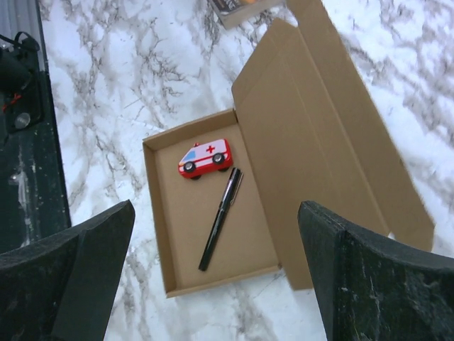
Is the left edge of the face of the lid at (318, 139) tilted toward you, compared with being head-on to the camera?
nope
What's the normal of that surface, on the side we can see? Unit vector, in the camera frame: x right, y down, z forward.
x=-0.89, y=0.05, z=-0.46
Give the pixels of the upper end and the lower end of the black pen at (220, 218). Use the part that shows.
(239, 169) and (200, 270)
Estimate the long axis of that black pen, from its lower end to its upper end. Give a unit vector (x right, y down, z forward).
x=0.36, y=-0.91, z=0.21
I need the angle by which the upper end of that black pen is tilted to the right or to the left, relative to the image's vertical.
right by 21°
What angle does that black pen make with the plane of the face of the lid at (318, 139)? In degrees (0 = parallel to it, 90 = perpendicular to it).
27°
